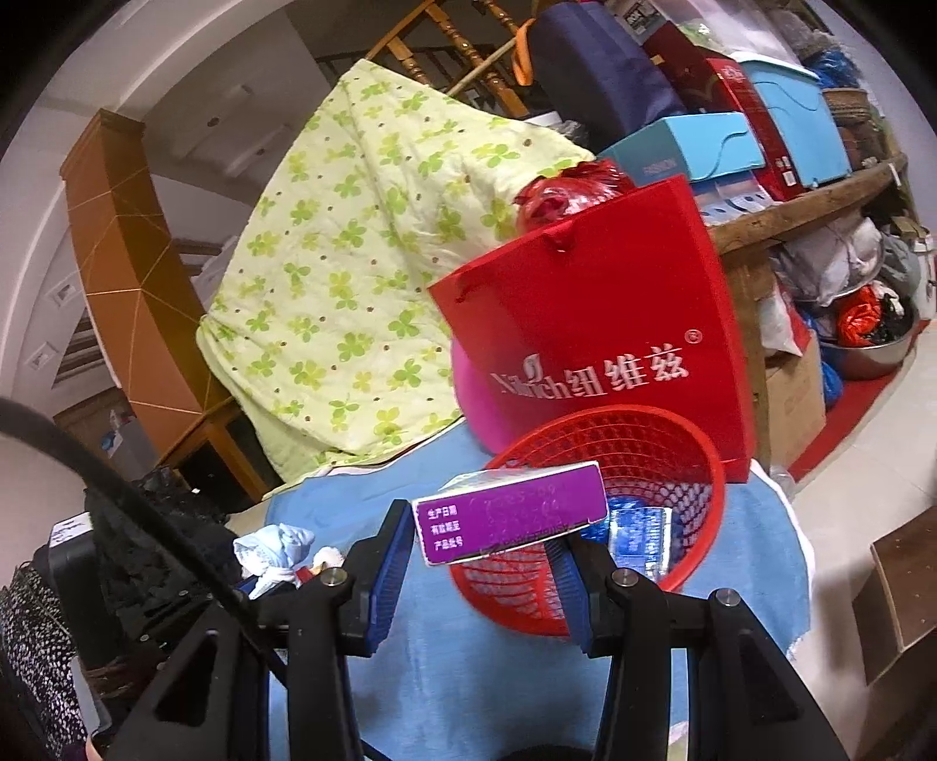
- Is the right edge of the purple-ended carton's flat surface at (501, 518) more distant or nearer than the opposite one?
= more distant
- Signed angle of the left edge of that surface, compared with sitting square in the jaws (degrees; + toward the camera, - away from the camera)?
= 9
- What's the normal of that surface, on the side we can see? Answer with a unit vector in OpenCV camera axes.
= (0.15, -0.33, -0.93)
